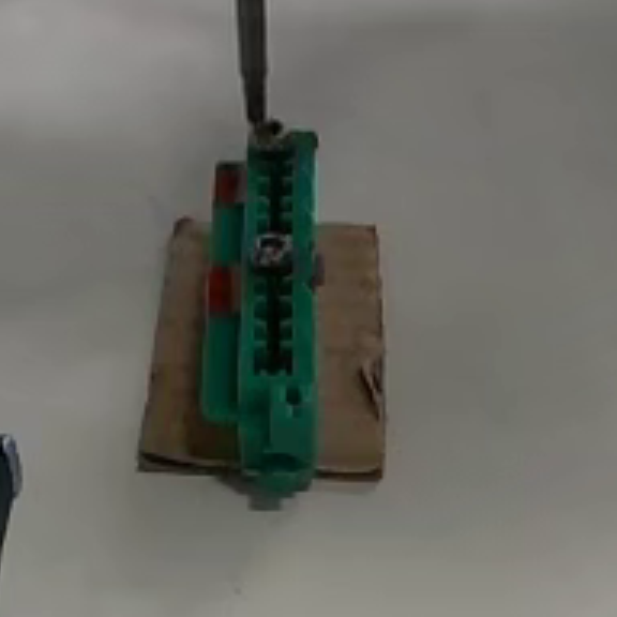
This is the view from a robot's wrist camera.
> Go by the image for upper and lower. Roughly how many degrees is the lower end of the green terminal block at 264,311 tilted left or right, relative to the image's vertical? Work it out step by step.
Ends: lower 266,493; upper 263,126
Result: 1 degree right.
